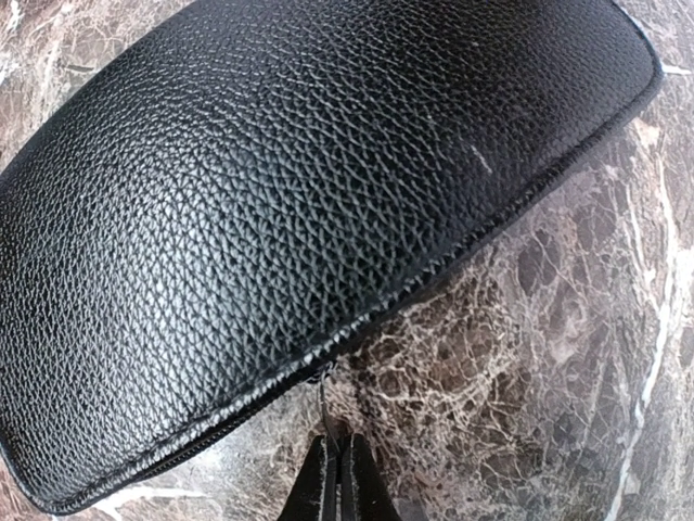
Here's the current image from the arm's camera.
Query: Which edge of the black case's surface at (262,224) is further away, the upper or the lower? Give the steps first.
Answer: Normal (right, down, forward): x=0.00, y=-0.15, z=-0.99
Result: the upper edge
